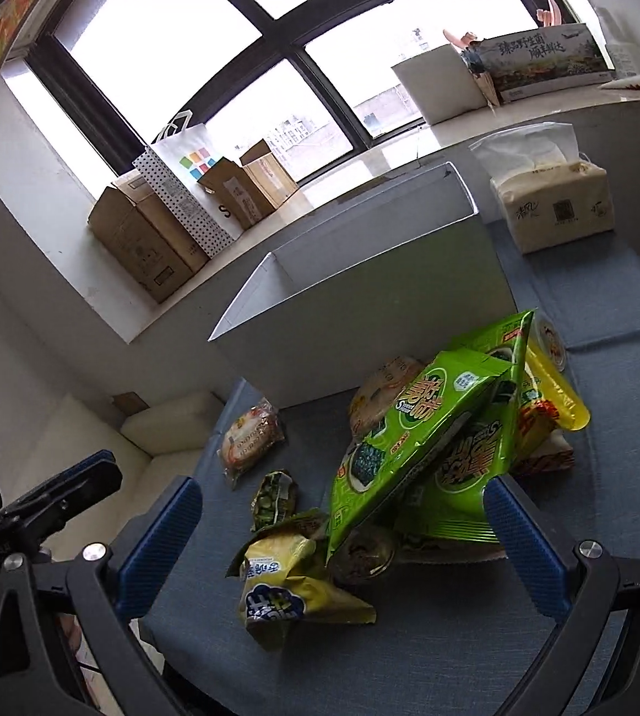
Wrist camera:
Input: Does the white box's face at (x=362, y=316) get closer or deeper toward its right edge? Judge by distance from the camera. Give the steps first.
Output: Normal (right, down, forward): (-0.21, 0.69, -0.70)
Result: Closer
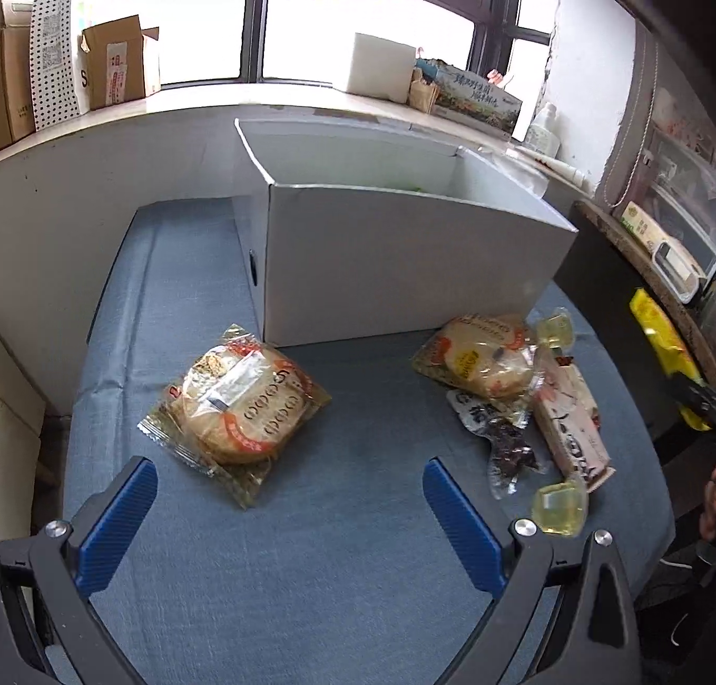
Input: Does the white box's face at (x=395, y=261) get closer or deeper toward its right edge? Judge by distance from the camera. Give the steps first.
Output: Normal (right, down, forward): (0.34, 0.75, -0.57)
Result: Deeper
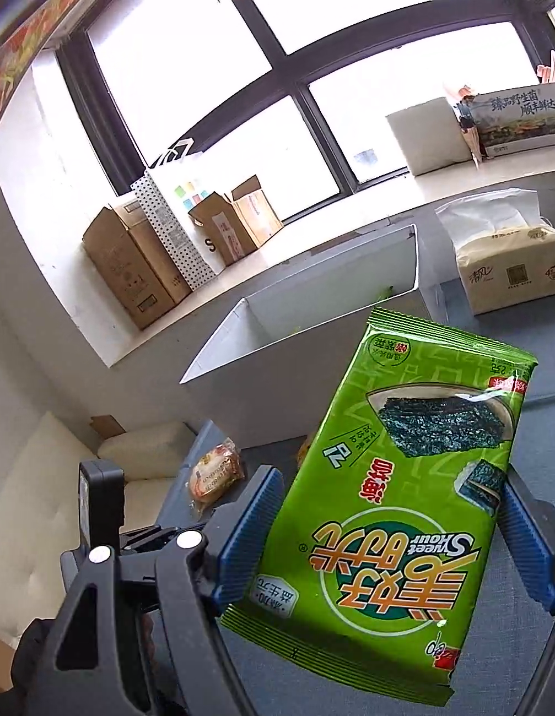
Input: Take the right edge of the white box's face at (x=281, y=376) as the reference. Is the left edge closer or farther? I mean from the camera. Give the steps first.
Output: Normal (right, down, forward): (-0.30, 0.61, -0.74)
Result: Farther
